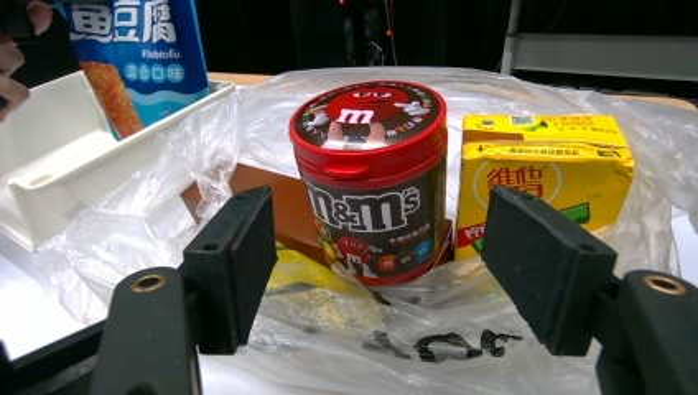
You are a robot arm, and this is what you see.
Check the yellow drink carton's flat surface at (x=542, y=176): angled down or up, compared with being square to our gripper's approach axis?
Down.

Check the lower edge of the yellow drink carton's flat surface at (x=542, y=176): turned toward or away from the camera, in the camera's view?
Away.

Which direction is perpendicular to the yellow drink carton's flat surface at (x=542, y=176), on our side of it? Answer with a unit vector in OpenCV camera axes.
x=-0.29, y=0.59, z=-0.76

